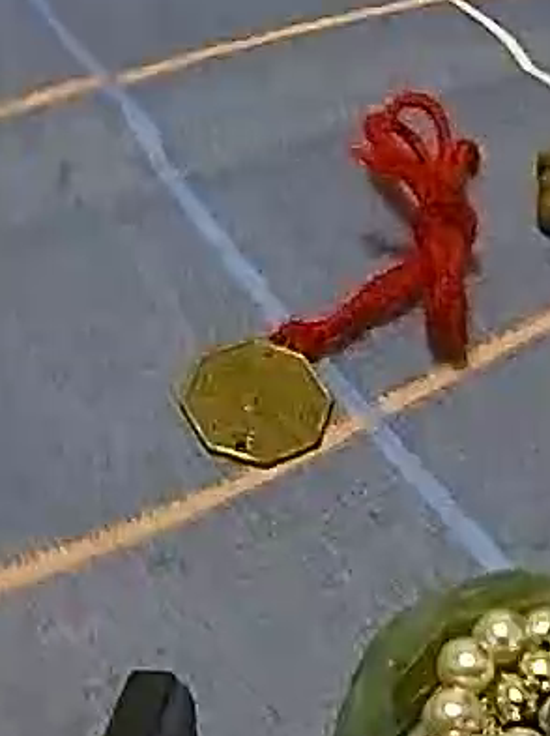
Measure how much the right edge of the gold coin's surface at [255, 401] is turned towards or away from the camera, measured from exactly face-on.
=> Away from the camera by 12°.
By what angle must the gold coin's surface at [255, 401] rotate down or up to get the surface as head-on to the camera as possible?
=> Turn it down by 38°.
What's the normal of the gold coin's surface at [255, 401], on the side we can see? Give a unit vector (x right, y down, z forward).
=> (0.17, -0.63, -0.76)
